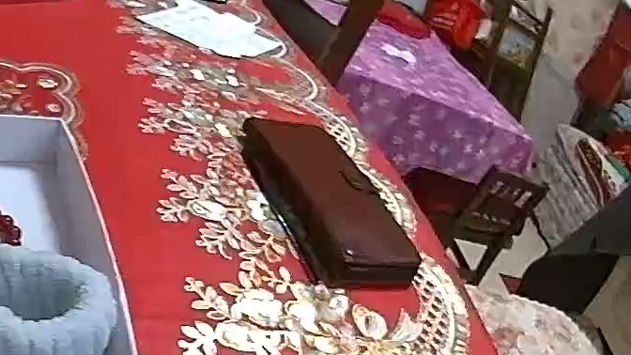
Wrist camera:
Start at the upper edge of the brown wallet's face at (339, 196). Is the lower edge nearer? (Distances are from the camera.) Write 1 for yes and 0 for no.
1

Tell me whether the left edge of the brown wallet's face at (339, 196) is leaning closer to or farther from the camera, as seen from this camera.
Closer.

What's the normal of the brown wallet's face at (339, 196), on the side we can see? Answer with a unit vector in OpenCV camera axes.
(0.38, -0.80, -0.46)

